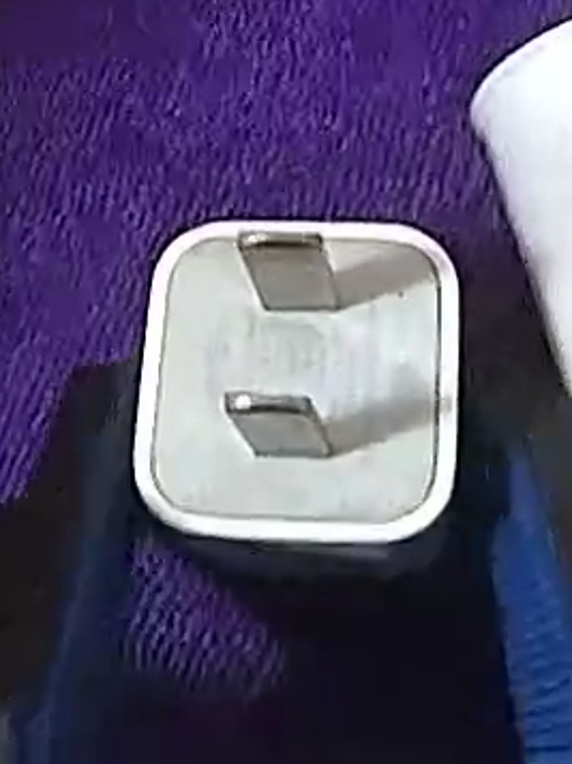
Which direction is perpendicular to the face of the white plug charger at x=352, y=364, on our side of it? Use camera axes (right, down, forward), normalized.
[-0.07, -0.27, -0.96]
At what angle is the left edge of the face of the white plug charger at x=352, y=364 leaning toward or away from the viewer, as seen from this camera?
1 deg away
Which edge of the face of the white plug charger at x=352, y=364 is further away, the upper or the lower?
upper
